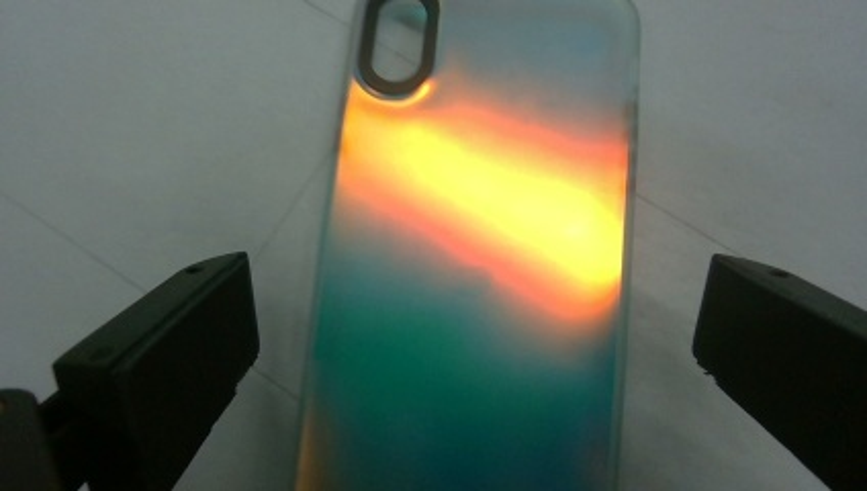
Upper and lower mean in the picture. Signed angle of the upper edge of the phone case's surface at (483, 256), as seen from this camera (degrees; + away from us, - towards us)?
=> 6
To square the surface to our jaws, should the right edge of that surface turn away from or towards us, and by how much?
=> turn it away from us by 3°
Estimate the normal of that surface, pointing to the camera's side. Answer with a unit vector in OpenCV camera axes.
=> [-0.04, -0.13, -0.99]
